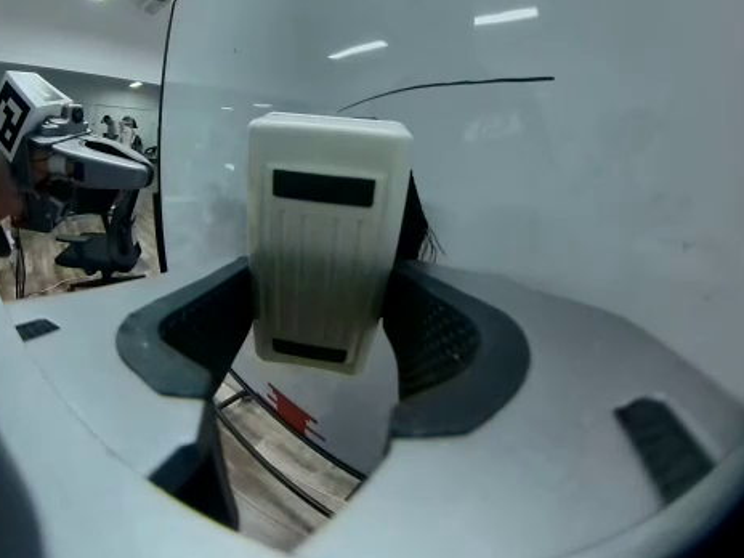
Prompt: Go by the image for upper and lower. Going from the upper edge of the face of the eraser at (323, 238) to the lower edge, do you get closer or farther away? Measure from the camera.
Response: Farther away

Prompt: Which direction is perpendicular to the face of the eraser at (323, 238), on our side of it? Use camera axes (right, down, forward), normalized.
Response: (0.06, 0.62, -0.78)

